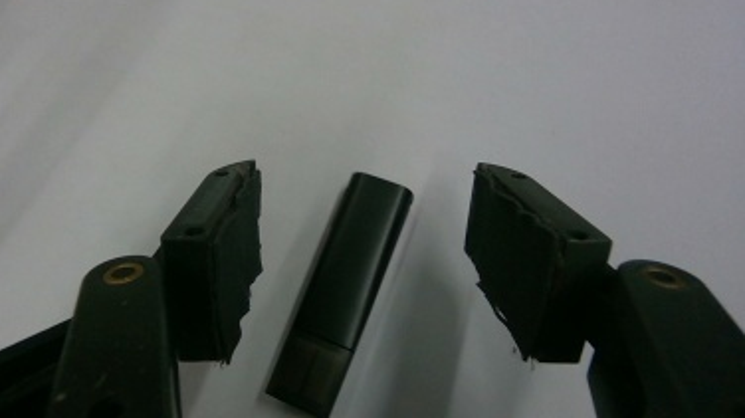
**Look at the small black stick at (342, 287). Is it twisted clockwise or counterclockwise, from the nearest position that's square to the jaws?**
clockwise

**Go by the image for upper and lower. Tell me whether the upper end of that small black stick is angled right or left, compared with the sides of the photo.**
right

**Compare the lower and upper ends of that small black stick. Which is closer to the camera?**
the lower end

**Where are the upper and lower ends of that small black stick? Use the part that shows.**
(384, 178) and (295, 407)

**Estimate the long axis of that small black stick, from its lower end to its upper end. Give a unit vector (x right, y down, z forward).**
x=0.34, y=-0.87, z=0.37

